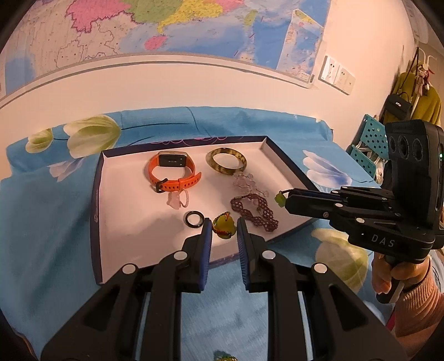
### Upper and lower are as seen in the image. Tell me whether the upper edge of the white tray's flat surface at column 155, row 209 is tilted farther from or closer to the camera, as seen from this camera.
farther

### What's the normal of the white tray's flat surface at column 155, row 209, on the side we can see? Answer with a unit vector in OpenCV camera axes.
(0.21, -0.69, -0.69)

